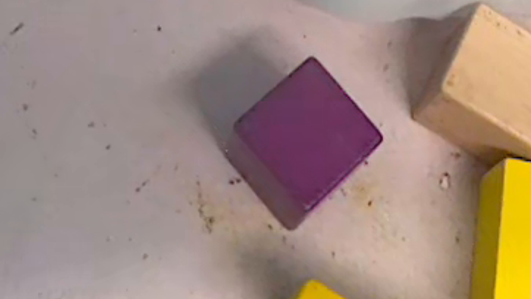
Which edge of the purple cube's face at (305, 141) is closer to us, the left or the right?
the left edge
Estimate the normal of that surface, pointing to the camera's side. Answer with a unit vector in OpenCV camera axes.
[0.10, -0.19, -0.98]
